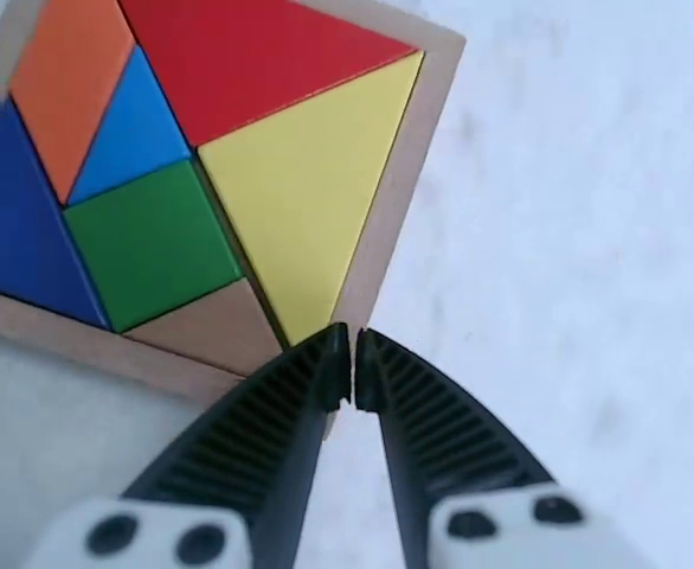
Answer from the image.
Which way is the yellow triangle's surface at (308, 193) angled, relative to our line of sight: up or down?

Up

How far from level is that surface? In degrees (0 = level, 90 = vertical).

5 degrees

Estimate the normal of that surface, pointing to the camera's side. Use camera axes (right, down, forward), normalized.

[0.03, -0.08, -1.00]

